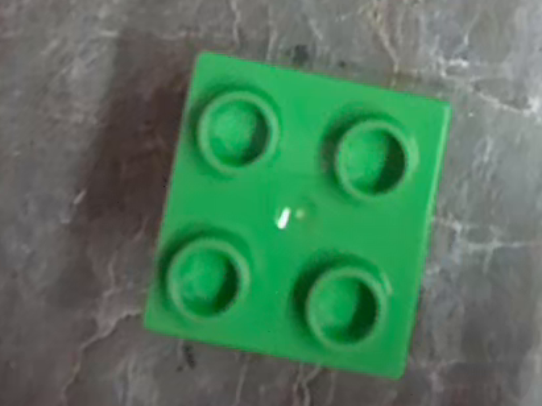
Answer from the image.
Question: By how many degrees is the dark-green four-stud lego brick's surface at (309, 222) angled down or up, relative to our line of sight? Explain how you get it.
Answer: Normal (right, down, forward): (-0.18, 0.14, -0.97)
Result: down by 9 degrees

